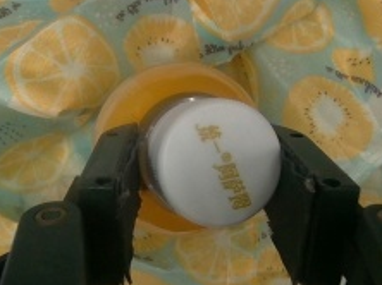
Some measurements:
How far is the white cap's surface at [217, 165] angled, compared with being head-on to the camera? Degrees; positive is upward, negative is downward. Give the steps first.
Normal (right, down, forward): [0.21, 0.01, -0.98]
Result: -4
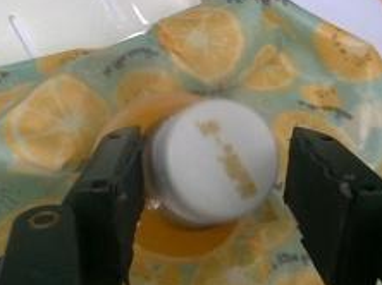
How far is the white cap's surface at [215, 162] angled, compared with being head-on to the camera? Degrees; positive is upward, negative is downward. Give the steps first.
Normal (right, down, forward): [0.25, -0.17, -0.95]
Result: 7
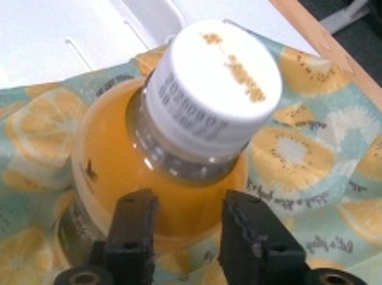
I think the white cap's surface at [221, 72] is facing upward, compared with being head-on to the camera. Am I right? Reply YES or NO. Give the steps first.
Normal (right, down, forward): [0.32, -0.48, -0.82]
Result: YES
